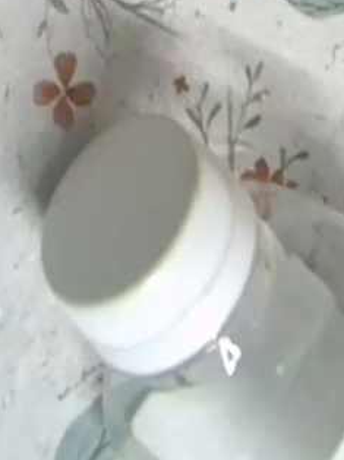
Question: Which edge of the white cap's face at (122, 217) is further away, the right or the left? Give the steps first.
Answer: Normal (right, down, forward): x=-0.55, y=-0.52, z=-0.65
Result: left

